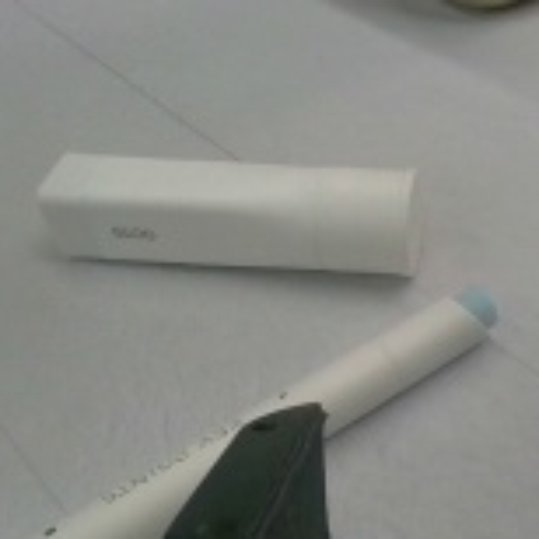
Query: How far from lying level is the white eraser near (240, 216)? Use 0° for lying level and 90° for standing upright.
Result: 1 deg
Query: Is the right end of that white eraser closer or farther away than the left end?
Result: Closer
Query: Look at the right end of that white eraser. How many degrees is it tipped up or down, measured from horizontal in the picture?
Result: 4 deg down
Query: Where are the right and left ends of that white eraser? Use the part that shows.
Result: (419, 228) and (39, 204)
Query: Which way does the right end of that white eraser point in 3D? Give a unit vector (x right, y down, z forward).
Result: [0.95, 0.05, -0.30]
